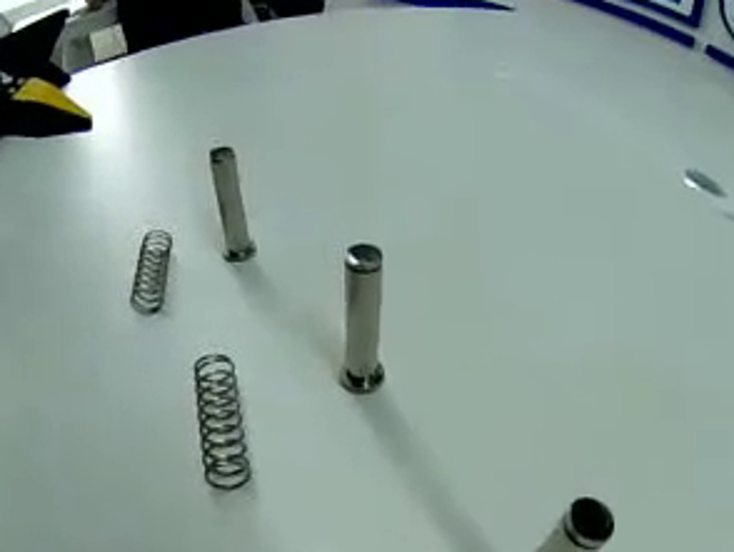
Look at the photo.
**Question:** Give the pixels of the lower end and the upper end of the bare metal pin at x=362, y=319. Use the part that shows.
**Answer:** x=362, y=393 and x=363, y=245

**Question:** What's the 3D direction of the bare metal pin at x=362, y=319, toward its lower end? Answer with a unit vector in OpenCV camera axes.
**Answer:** [-0.01, 0.77, 0.64]

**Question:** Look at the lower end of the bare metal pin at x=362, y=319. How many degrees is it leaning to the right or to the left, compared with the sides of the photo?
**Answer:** 0°

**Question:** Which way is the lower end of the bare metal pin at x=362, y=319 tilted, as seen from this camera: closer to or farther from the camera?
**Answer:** farther from the camera

